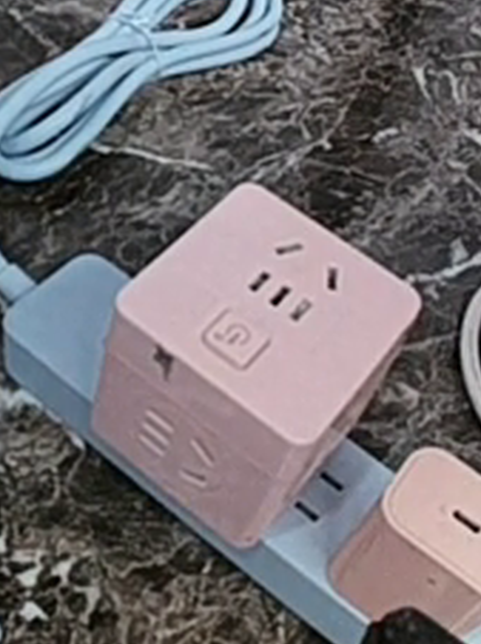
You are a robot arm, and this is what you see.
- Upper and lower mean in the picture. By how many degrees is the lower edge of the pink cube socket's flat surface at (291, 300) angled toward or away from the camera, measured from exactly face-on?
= 38 degrees toward the camera
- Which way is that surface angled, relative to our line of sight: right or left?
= Right
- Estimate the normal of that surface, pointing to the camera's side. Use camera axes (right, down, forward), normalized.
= x=0.21, y=-0.58, z=-0.78
